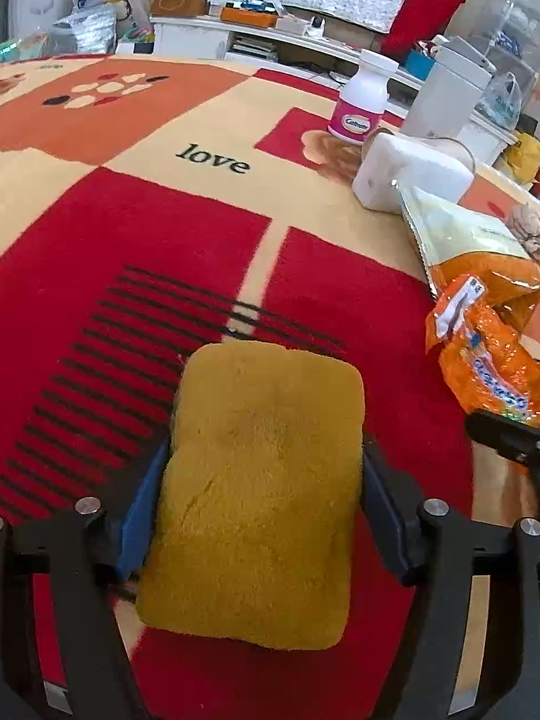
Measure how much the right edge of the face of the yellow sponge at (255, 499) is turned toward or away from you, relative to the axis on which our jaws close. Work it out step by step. Normal (right, down, forward): x=0.12, y=-0.45, z=-0.88
Line between the fingertips: x=1.00, y=0.01, z=0.04
Result: away by 5 degrees
